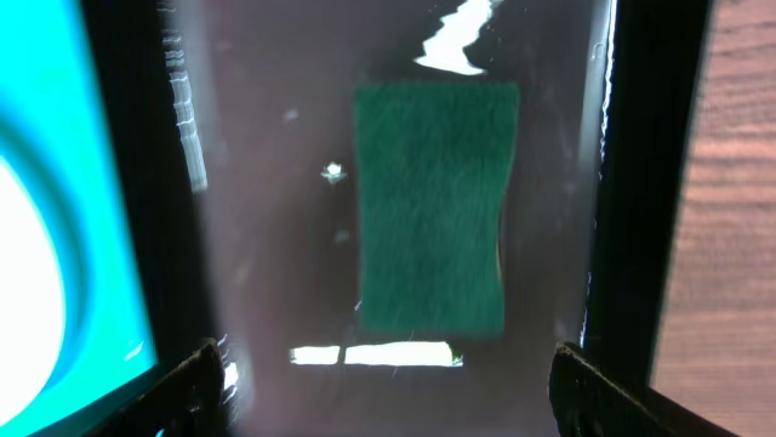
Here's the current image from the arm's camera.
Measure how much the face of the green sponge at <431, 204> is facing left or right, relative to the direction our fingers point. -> Left by 3°.
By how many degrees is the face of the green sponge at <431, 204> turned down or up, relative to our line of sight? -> Down by 14°.
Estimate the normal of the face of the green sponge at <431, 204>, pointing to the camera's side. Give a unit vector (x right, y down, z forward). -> x=-0.04, y=0.27, z=-0.96
